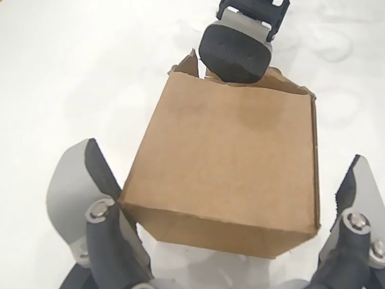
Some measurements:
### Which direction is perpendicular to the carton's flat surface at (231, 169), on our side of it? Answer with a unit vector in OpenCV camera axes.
x=-0.09, y=-0.54, z=-0.84

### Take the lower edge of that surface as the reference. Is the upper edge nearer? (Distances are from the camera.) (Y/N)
N

